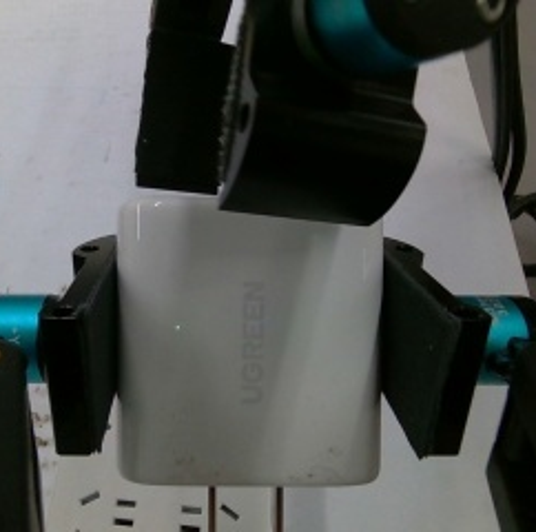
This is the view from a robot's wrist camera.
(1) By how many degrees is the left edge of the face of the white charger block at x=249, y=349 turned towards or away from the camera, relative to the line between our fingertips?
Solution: towards the camera by 1 degree
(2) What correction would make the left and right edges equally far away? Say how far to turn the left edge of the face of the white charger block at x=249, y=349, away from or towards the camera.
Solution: turn it away from the camera by 7 degrees
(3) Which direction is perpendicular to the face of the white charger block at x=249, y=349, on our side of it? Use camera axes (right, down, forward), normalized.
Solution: [0.16, 0.01, -0.99]
